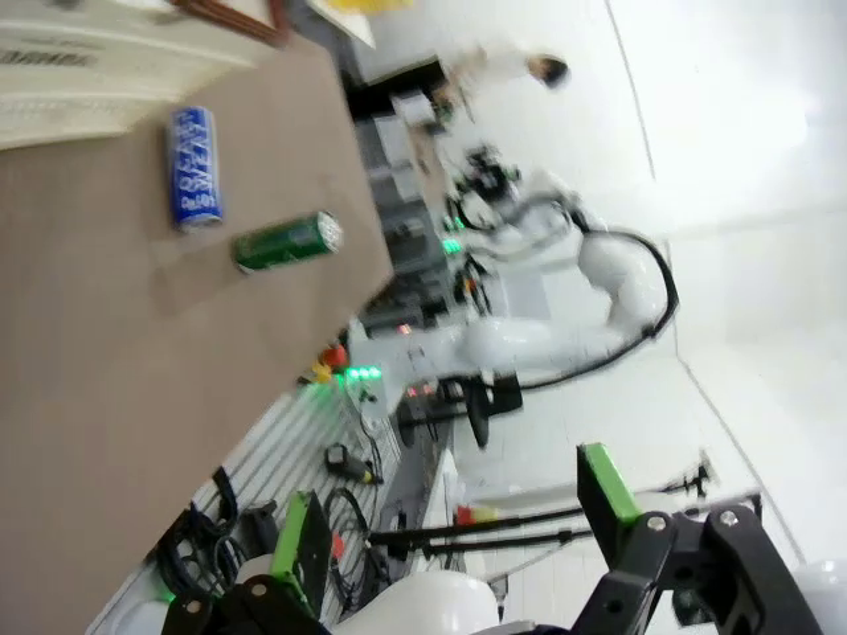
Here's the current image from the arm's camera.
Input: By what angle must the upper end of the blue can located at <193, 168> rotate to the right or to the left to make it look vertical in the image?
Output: turn it to the right by 2 deg
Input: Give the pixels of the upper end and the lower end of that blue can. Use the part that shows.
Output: <192, 107> and <196, 229>
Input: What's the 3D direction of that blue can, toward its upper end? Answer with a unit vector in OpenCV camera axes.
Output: x=-0.16, y=-0.99, z=0.03
